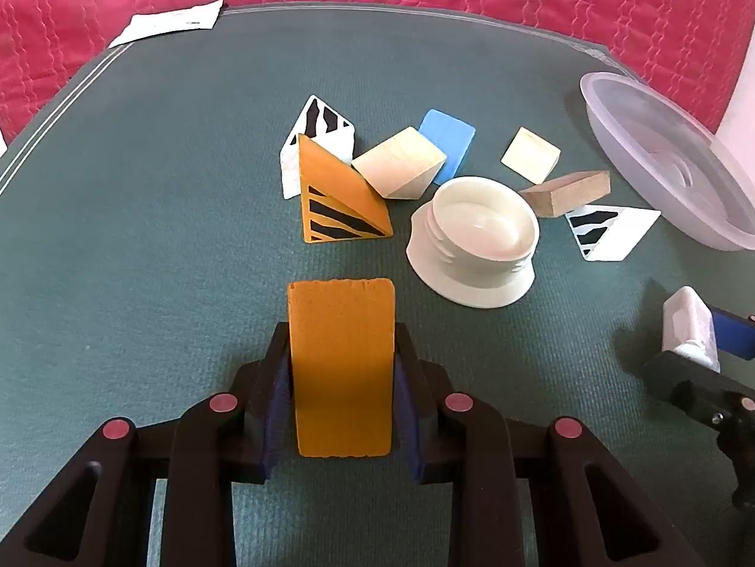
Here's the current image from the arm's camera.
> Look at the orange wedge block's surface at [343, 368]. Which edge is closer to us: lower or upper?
Upper
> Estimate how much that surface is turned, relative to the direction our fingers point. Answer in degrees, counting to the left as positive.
0
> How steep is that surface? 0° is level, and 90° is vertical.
44°
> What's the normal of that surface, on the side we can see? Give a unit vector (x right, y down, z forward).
(0.09, 0.20, -0.98)
